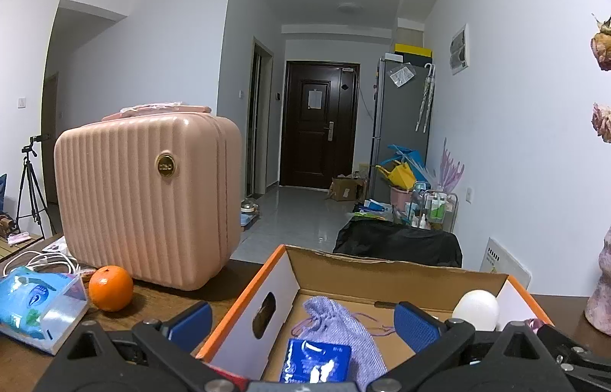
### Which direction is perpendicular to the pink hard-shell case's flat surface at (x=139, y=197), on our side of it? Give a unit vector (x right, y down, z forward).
x=-0.13, y=0.21, z=-0.97

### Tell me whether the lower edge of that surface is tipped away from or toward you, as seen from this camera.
Away

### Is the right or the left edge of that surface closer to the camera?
Right

